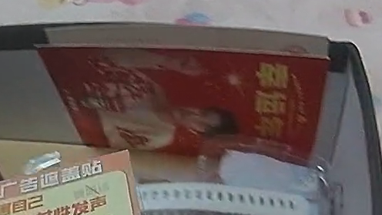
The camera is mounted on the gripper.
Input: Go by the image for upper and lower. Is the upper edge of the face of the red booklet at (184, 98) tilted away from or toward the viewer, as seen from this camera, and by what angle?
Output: Toward by 49°
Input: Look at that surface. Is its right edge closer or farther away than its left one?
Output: Closer
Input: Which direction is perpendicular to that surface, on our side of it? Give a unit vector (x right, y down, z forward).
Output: x=-0.15, y=0.75, z=-0.64
